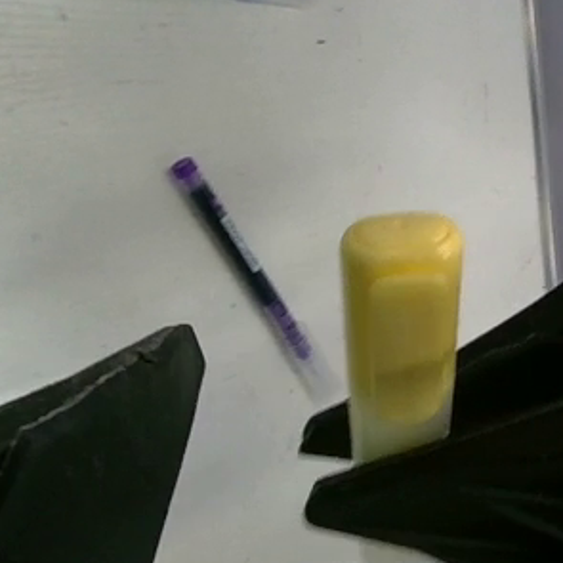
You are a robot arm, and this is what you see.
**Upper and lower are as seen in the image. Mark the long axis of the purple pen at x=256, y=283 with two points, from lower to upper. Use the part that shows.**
x=331, y=401 and x=178, y=160

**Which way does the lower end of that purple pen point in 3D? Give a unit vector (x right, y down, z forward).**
x=0.44, y=0.74, z=0.51

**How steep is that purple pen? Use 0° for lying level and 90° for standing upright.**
2°

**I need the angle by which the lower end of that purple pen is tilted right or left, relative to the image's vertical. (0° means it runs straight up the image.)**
right by 32°

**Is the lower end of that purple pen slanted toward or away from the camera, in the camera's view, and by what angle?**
away by 31°

